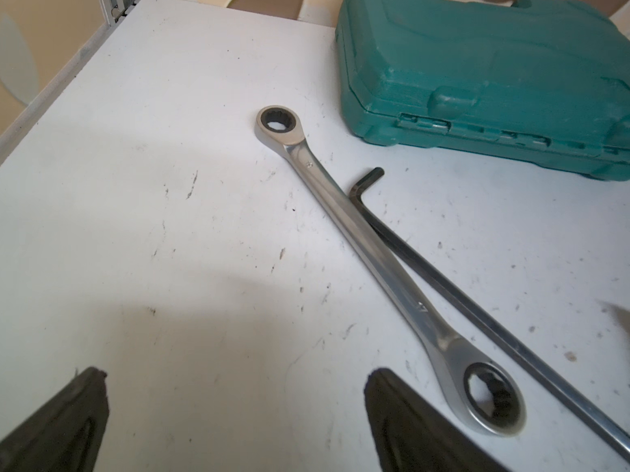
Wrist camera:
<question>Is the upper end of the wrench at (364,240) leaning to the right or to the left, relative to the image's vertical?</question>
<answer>Left</answer>
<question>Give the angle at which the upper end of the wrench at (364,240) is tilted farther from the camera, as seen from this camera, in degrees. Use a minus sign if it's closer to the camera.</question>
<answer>15</answer>
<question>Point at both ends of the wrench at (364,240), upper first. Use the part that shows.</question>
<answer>(263,107) and (511,435)</answer>
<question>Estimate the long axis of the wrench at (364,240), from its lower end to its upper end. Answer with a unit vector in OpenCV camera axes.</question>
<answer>x=-0.54, y=-0.79, z=0.29</answer>
